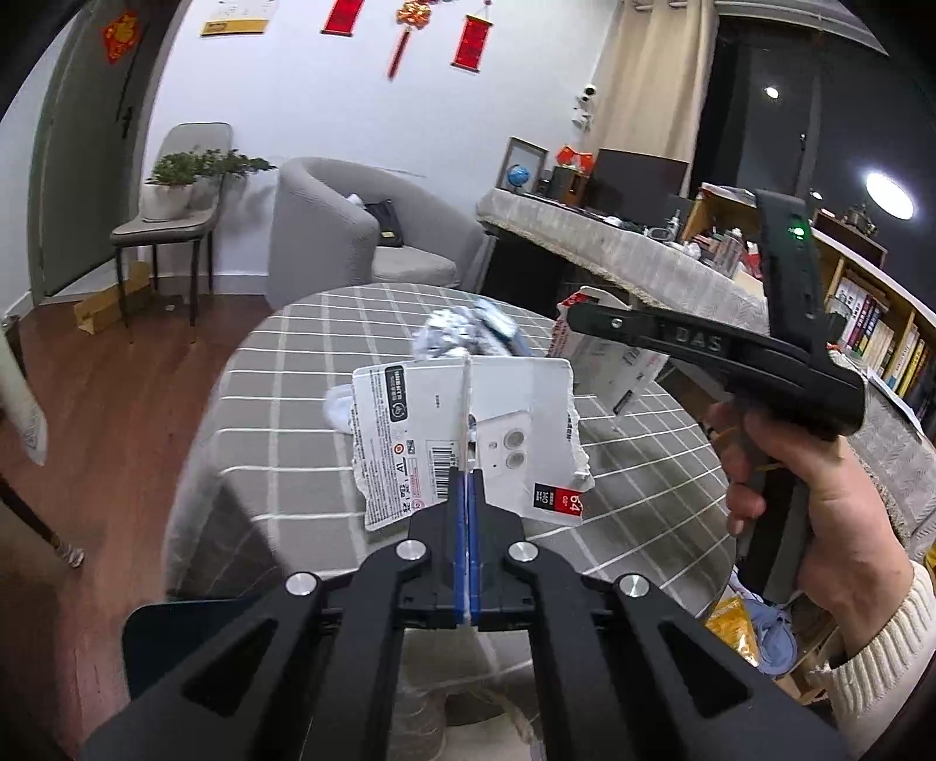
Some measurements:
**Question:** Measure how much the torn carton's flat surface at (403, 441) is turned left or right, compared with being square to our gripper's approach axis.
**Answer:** 7° right

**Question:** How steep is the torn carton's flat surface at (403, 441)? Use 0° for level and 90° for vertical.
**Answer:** 61°

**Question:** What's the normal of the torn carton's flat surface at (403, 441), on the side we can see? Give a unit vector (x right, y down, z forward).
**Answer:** x=0.14, y=0.05, z=-0.99

